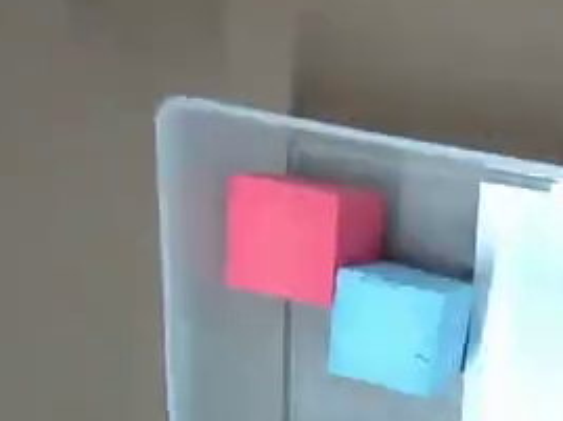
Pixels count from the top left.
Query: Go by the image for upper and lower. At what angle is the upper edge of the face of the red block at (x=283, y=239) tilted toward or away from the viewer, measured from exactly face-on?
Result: Toward by 5 degrees.
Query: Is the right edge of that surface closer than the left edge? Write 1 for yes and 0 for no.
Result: 1
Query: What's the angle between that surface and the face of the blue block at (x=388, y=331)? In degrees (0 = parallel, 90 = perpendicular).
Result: 1 degree.
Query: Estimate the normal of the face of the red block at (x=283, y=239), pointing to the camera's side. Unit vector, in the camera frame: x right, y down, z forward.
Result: [-0.46, 0.05, -0.88]
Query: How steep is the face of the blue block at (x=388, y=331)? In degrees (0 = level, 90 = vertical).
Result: 3 degrees.
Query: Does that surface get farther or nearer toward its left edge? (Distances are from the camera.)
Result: Farther.
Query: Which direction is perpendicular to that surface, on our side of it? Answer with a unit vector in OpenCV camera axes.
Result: [-0.46, 0.03, -0.89]
